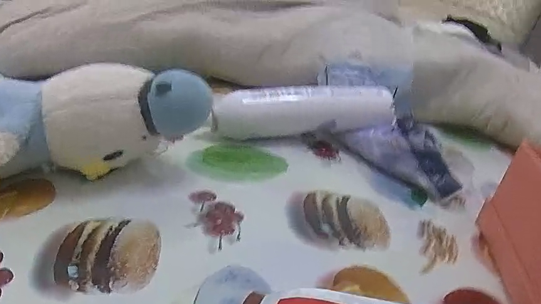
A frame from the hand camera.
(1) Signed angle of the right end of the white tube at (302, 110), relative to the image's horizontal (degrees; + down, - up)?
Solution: -5
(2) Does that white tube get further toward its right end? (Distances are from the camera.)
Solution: Yes
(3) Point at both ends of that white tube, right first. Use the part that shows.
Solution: (393, 106) and (212, 122)
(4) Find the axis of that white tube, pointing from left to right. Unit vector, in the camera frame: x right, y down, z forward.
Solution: (0.96, -0.13, 0.26)
